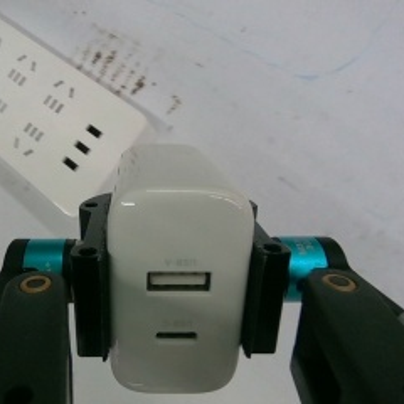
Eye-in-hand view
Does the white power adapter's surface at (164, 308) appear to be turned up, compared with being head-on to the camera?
no
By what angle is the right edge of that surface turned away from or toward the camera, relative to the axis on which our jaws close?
toward the camera by 1 deg
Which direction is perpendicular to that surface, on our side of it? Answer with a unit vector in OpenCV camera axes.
[0.18, 0.31, -0.94]
